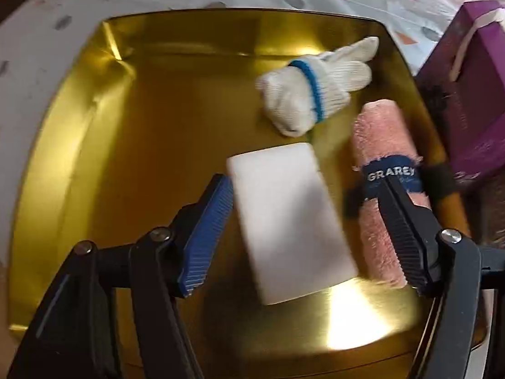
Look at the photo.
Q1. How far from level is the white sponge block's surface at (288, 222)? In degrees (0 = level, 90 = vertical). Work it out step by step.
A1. Normal (right, down, forward): [-0.07, -0.36, -0.93]
Up: [-0.02, -0.36, -0.93]
Result: 3°.

